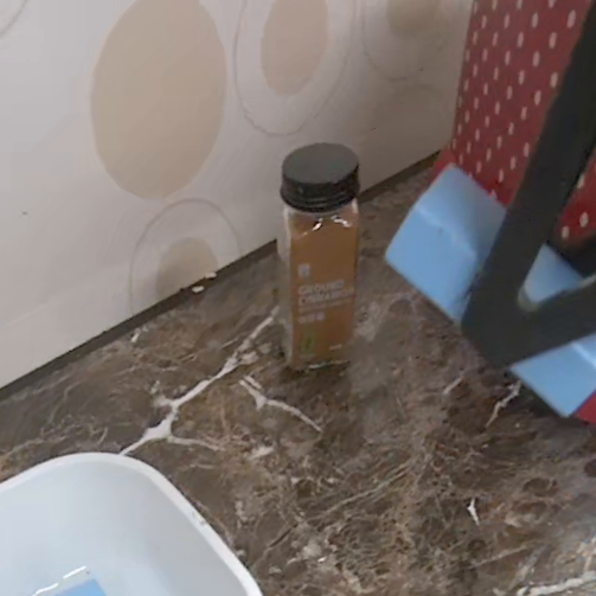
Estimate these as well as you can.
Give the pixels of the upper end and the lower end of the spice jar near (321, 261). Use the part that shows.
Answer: (322, 142) and (320, 368)
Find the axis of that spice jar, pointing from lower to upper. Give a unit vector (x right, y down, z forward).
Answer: (-0.04, -0.87, -0.48)
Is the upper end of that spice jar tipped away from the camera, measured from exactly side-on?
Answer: No.
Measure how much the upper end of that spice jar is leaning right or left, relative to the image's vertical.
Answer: Right by 1 degree.
